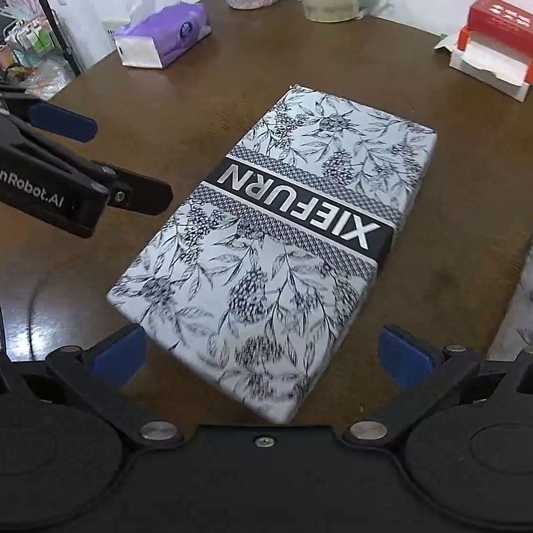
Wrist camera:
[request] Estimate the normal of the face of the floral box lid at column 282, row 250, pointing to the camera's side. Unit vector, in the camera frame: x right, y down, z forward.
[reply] [-0.15, -0.43, -0.89]
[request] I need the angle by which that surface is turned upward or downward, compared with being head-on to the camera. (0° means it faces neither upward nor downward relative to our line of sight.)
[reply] 28 degrees upward
